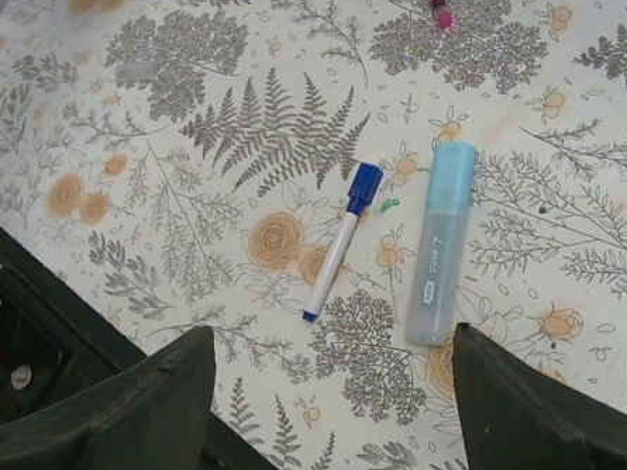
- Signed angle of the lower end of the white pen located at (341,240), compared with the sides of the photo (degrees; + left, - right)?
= 23
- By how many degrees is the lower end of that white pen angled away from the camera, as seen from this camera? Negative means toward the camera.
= -7
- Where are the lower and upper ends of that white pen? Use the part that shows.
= (307,321) and (376,157)
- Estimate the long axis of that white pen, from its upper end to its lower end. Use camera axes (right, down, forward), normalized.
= [-0.39, 0.91, -0.11]
